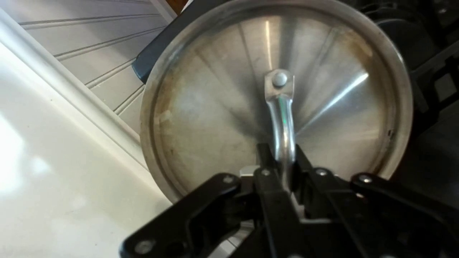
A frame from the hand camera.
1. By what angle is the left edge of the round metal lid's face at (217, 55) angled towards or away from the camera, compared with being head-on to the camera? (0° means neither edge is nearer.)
5° away from the camera
